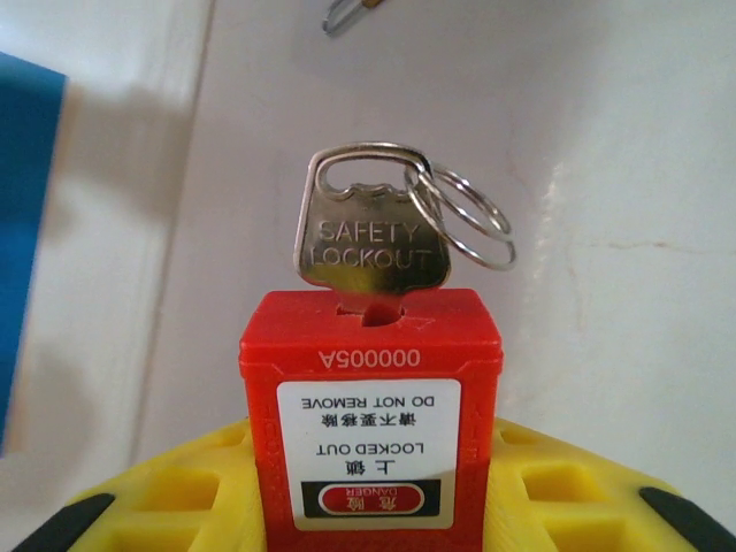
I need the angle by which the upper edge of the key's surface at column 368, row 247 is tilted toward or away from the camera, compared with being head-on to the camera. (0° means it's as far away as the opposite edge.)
Away by 6°.
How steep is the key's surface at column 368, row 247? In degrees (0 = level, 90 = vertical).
40°.
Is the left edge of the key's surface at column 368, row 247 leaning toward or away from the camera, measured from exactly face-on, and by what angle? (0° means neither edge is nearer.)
Away by 7°.
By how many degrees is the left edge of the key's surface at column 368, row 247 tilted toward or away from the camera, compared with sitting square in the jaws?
Away by 6°.
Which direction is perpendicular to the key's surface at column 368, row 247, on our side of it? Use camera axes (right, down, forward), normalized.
[-0.12, -0.04, -0.99]
